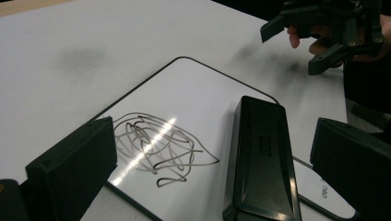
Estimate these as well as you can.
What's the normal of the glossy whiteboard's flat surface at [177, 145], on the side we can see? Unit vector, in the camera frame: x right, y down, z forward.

x=0.19, y=-0.68, z=-0.71

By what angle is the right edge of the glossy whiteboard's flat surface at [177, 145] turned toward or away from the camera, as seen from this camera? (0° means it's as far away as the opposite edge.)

Away by 8 degrees.

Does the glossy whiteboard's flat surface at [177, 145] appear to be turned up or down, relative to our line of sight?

Up.

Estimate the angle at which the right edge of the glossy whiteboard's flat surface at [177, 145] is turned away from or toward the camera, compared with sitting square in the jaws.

Away by 11 degrees.

